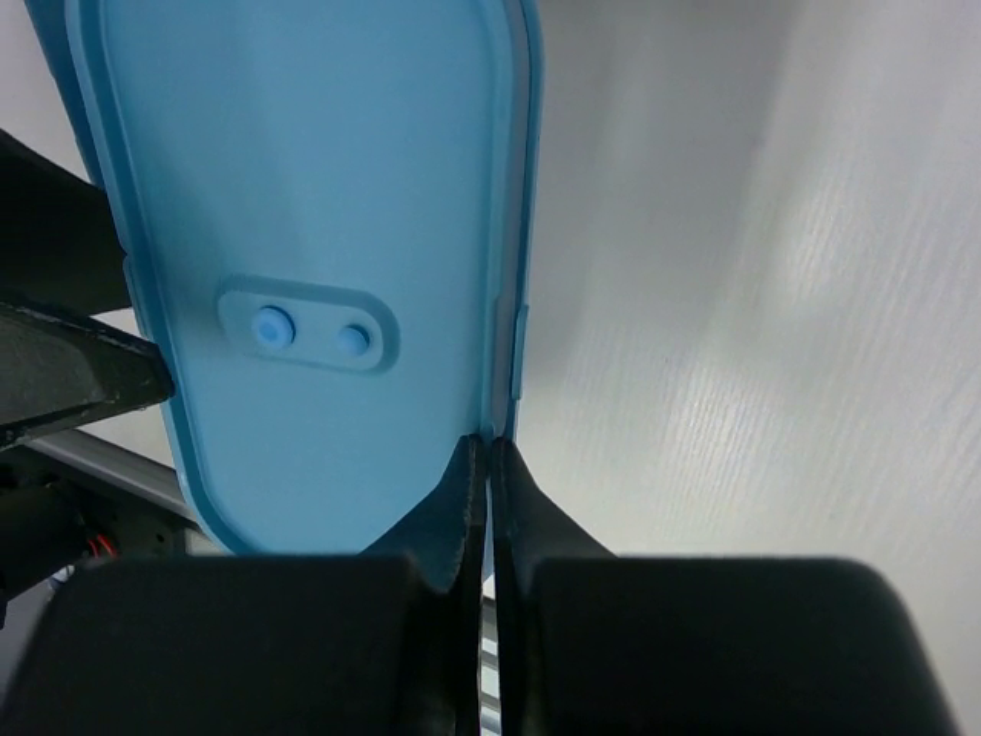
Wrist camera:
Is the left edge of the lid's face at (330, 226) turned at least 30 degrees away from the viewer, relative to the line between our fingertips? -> No.
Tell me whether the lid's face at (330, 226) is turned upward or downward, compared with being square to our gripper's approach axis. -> Up.
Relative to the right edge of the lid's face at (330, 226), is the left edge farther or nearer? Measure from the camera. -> Farther.
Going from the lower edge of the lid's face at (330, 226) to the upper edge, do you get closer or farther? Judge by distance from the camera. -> Closer.
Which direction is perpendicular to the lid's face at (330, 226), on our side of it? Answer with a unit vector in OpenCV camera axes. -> x=-0.24, y=0.43, z=-0.87
